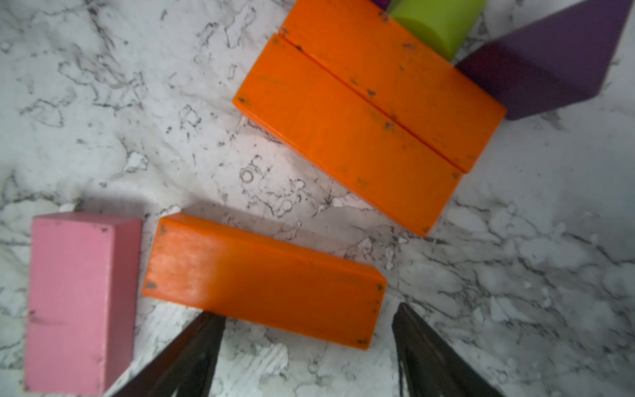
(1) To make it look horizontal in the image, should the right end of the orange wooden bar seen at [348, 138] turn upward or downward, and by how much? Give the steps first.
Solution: Ends: right [444, 213]; left [251, 62]
Result: Turn it up by 38°.
